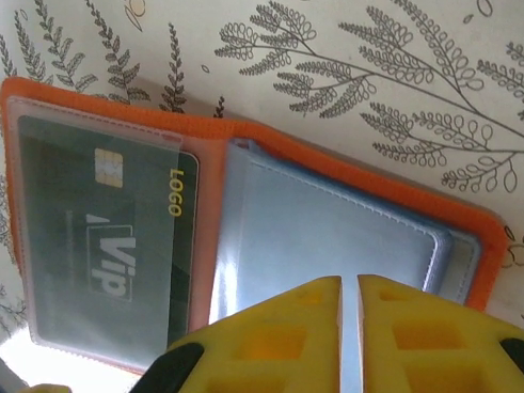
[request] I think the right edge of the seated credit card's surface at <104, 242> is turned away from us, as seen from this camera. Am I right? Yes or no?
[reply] No.
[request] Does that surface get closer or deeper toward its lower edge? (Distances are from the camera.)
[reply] Deeper.
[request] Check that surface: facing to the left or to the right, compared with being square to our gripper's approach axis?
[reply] Left.
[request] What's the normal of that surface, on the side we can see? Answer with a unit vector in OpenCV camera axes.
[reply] [-0.36, 0.42, -0.83]
